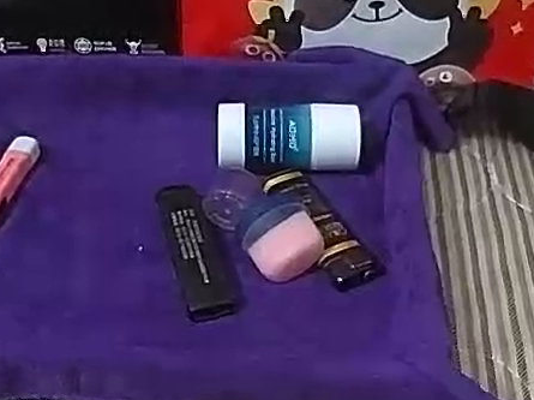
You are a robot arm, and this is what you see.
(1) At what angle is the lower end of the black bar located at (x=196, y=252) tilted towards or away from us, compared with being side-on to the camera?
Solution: Towards us by 40 degrees.
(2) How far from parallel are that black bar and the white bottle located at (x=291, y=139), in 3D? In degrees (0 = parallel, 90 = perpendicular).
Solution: 75 degrees.
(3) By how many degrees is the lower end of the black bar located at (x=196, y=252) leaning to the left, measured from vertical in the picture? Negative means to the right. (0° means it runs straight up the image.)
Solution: -18
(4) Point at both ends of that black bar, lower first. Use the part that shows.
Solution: (x=218, y=319) and (x=175, y=184)
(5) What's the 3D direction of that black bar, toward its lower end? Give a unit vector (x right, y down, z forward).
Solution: x=0.30, y=0.69, z=-0.66
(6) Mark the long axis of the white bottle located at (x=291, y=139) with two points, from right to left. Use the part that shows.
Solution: (x=367, y=140) and (x=215, y=139)
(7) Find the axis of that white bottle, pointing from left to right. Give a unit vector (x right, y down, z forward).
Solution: x=1.00, y=0.00, z=0.05
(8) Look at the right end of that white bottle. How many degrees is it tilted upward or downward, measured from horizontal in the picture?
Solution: 0 degrees.
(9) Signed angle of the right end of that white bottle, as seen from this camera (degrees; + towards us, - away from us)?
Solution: -5
